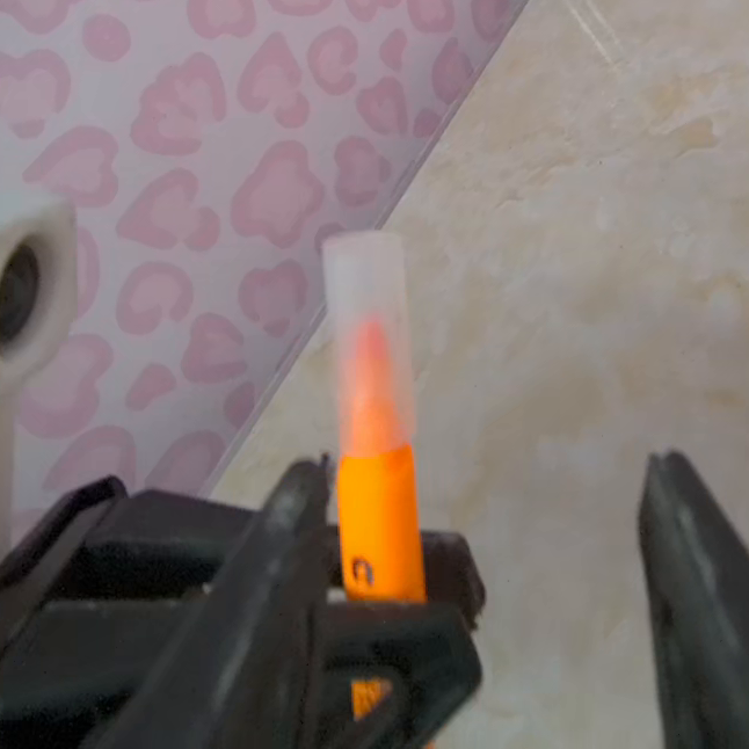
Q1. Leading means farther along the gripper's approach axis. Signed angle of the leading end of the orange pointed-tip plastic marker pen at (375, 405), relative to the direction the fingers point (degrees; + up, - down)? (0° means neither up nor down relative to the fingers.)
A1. 54

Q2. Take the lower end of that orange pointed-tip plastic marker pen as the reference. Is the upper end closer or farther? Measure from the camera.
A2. Closer

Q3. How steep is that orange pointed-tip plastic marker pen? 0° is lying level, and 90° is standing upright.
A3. 40 degrees

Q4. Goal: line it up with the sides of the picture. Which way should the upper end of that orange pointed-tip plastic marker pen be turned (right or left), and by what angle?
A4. Turn it right by 3 degrees

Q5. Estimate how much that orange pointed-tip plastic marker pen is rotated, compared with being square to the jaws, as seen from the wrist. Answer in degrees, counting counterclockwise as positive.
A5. 6

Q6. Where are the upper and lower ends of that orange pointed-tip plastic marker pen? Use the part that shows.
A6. (365, 232) and (386, 608)

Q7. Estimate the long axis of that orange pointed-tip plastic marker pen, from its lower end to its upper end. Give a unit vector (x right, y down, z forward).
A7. [-0.09, -0.98, -0.18]

